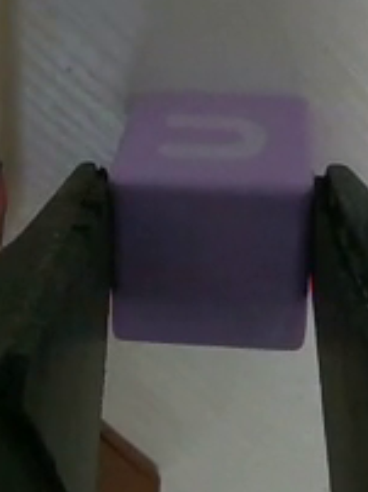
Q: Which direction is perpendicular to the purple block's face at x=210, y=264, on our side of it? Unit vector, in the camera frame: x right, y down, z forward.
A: [-0.11, 0.54, -0.83]
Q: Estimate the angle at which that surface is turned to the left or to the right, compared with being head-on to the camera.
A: 6° left
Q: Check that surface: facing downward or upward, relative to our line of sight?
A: down
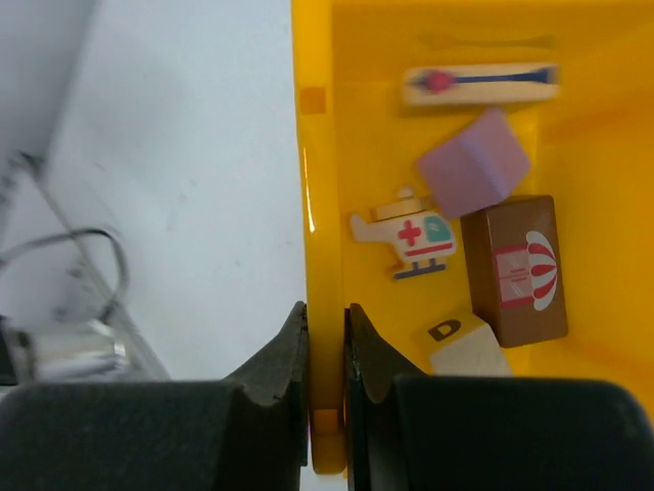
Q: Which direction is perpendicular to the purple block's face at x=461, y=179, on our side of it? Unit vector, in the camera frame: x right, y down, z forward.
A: [-0.57, 0.39, -0.73]
